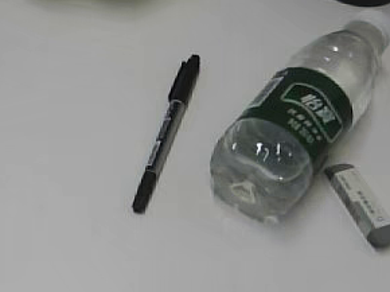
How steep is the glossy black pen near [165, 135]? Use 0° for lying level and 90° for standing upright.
2 degrees.
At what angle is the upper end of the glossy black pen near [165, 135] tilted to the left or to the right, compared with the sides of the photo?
20 degrees to the right.
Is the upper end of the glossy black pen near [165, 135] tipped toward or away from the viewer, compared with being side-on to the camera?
Away from the viewer.
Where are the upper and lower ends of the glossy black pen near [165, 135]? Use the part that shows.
[195, 54] and [137, 213]
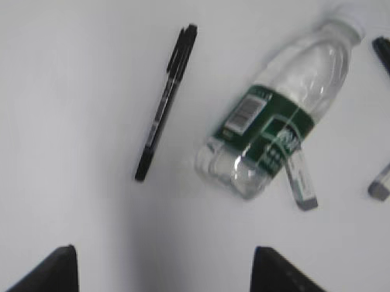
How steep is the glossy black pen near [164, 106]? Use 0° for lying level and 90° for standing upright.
2 degrees.
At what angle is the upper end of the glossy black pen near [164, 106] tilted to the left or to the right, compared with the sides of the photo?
18 degrees to the right.
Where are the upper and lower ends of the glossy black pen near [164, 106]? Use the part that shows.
[191, 23] and [139, 181]
